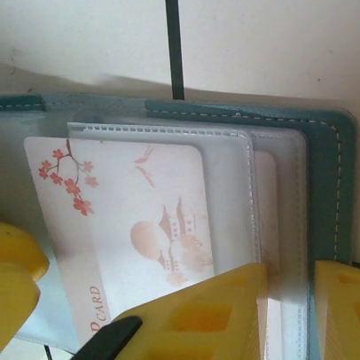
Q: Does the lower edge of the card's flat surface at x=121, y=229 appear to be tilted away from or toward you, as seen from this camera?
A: away
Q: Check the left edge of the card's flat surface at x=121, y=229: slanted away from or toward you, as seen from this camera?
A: away
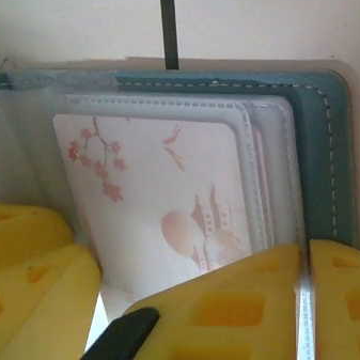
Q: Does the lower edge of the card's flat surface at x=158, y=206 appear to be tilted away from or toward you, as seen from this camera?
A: away
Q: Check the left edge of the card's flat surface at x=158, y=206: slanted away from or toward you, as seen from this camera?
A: away
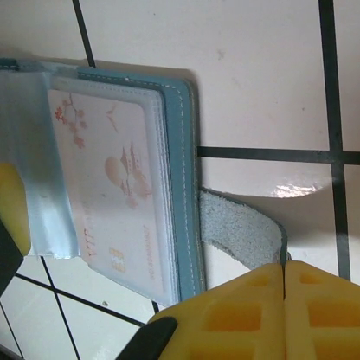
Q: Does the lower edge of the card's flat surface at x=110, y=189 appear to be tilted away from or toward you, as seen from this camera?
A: away
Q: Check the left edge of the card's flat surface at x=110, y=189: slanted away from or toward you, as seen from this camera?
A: away
